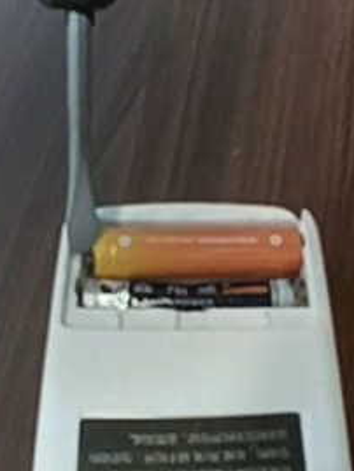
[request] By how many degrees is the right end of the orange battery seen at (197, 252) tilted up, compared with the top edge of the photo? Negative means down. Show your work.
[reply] Ends: right (302, 250); left (92, 254)
Result: 1
